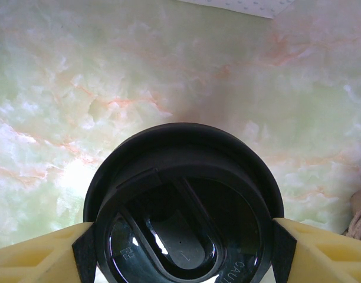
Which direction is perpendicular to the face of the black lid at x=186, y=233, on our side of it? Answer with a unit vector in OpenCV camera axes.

(0.00, 0.24, -0.97)

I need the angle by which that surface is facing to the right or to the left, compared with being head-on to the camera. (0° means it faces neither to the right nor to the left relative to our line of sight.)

right by 2°

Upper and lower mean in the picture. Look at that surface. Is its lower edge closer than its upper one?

no

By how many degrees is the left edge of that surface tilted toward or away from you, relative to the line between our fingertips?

0°

